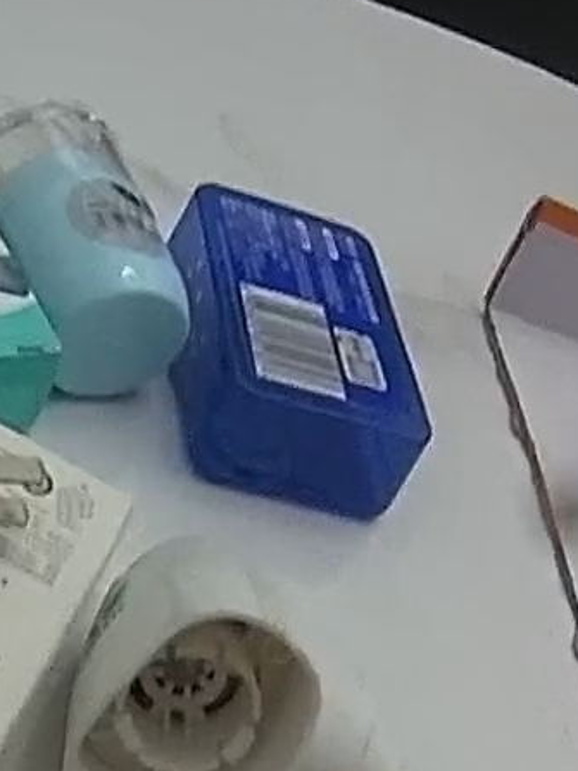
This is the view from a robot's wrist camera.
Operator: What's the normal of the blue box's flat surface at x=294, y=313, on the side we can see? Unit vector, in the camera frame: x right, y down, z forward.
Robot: x=0.42, y=-0.68, z=-0.60
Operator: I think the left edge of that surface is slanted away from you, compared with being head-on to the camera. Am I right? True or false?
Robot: false
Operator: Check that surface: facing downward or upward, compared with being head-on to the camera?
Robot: upward
